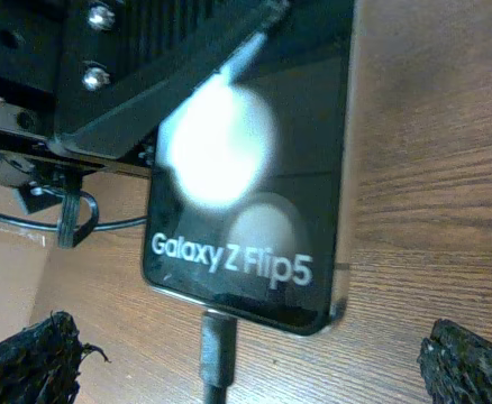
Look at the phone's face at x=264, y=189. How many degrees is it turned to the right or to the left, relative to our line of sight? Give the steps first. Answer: Normal (right, down, forward): x=-0.60, y=-0.12, z=-0.79
Result: 34° left.
